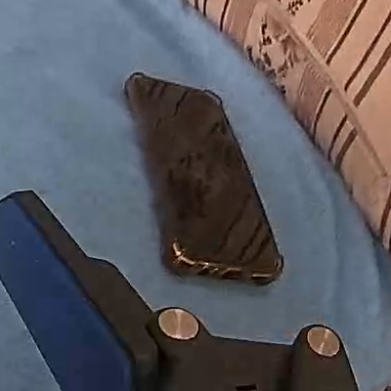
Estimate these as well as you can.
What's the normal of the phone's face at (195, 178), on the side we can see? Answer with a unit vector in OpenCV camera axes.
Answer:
x=0.46, y=-0.66, z=-0.59
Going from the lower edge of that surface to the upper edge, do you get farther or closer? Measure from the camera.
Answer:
Farther
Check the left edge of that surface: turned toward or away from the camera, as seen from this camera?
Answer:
Toward
